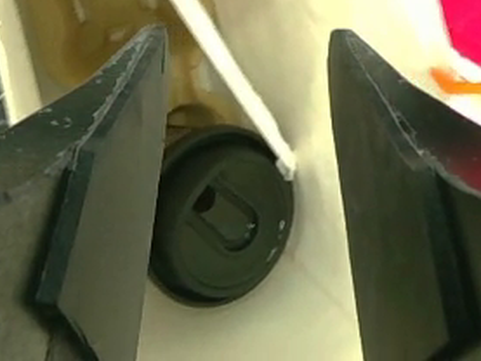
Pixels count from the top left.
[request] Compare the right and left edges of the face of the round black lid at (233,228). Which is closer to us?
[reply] Left.
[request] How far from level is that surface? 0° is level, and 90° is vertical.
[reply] 9°.
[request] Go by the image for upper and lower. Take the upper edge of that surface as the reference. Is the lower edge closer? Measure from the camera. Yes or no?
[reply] No.
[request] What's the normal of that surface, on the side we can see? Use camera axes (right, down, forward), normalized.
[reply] [0.49, 0.22, -0.84]
